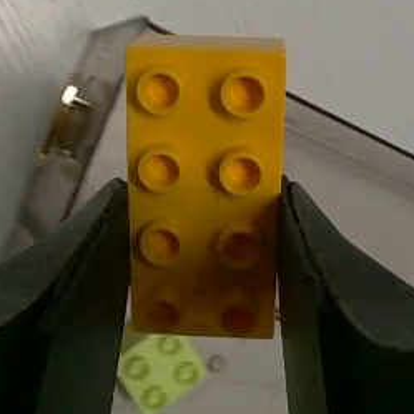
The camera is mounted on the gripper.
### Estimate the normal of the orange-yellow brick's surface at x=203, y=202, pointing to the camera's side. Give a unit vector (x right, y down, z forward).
[-0.02, 0.29, -0.96]

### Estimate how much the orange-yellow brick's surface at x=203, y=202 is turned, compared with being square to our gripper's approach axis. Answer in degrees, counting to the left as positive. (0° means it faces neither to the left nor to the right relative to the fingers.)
-2

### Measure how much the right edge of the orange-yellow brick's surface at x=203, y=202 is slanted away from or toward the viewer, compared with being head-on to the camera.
Toward by 1°

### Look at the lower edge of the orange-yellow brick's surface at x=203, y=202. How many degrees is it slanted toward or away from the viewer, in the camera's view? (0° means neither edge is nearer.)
Away by 16°

